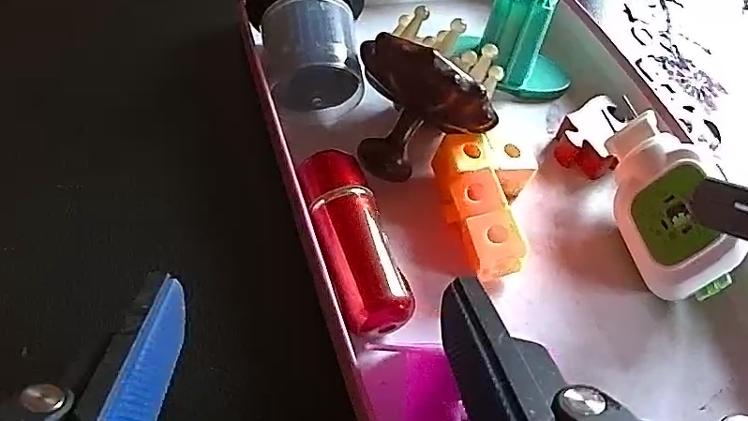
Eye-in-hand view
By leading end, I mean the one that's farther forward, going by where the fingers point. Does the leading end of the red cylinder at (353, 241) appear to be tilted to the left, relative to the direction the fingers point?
yes
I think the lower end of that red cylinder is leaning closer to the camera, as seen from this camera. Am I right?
yes
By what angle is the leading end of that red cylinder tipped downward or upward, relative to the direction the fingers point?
37° up
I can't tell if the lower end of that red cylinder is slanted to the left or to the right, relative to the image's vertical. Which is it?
right
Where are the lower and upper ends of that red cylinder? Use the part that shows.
(383, 333) and (323, 150)
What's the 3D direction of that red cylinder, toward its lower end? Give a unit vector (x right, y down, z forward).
(0.30, 0.84, -0.45)
